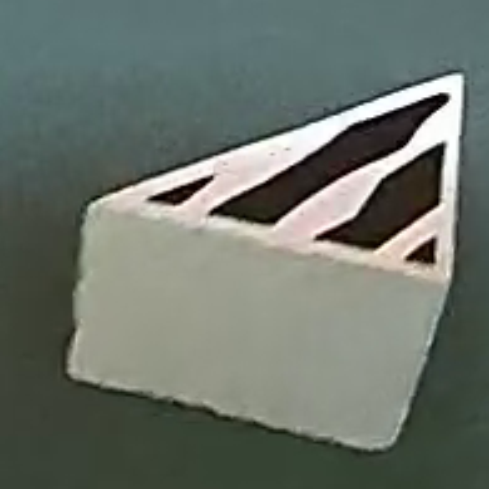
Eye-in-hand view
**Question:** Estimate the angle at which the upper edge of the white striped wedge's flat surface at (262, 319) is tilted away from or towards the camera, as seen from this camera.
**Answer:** Towards by 44°.

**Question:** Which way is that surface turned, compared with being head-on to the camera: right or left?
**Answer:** Left.

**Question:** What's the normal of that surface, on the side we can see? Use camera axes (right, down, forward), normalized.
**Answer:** x=-0.13, y=0.65, z=-0.75

